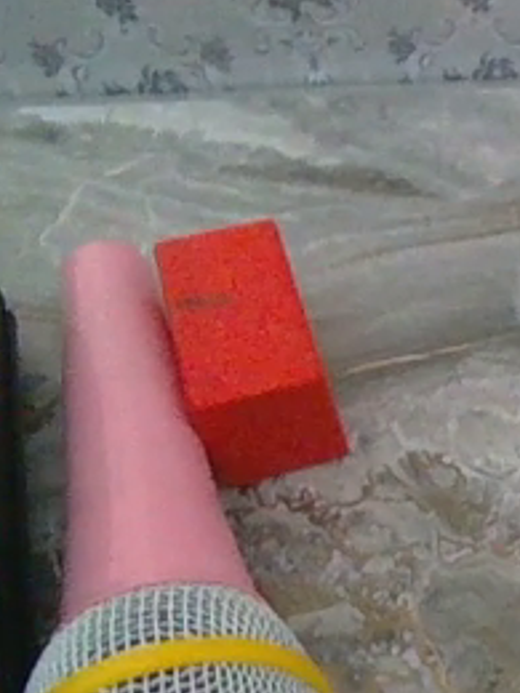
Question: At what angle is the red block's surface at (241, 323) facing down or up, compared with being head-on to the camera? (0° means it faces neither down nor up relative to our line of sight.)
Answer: 46° up.

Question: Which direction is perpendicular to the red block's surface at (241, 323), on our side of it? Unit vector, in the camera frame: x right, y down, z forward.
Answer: (-0.24, -0.68, -0.69)

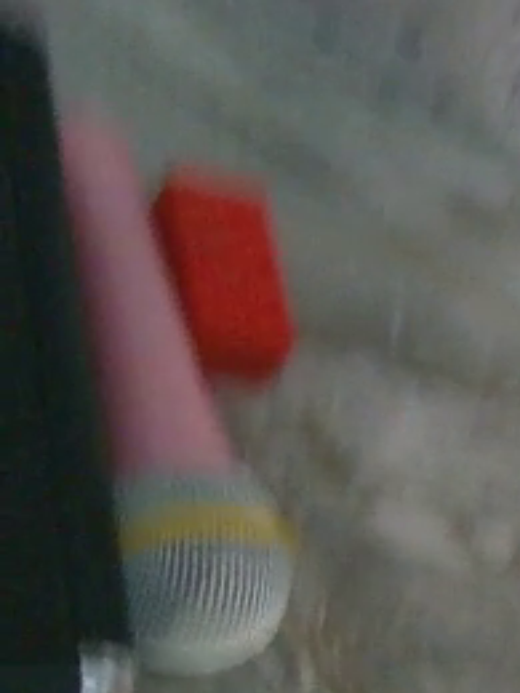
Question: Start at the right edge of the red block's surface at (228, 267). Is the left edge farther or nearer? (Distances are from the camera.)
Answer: Nearer.

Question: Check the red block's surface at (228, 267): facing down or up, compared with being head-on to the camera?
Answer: Up.

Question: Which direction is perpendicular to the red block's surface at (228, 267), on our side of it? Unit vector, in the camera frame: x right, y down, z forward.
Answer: (0.36, -0.50, -0.79)

